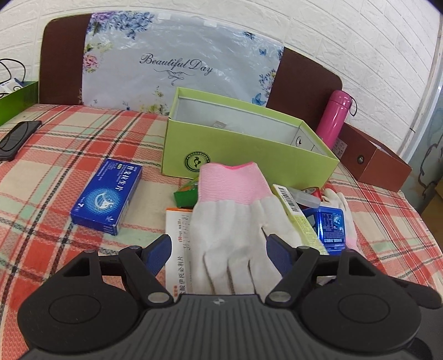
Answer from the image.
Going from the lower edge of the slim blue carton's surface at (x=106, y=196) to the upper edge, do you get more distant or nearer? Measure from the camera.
More distant.
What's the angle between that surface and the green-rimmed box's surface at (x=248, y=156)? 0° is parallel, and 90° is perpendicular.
88°.
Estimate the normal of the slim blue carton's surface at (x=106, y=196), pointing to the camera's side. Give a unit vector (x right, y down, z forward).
x=0.29, y=-0.77, z=-0.57
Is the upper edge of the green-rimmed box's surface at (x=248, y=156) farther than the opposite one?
No.
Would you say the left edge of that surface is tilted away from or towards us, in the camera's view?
Towards.
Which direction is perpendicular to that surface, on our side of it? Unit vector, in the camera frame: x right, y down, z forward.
x=0.10, y=0.65, z=-0.75
